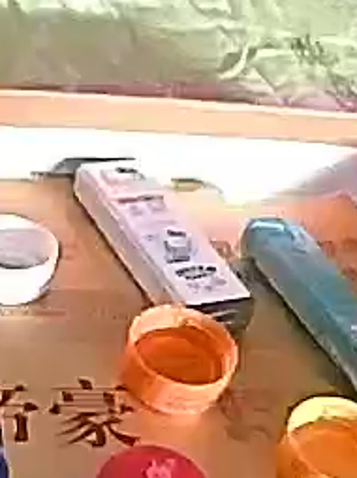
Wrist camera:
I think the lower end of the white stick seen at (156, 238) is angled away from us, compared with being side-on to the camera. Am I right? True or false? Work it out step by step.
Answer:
Ends: lower (229, 315); upper (83, 161)
Axis, upper to lower (right, down, forward): [0.54, 0.54, -0.65]
Result: false
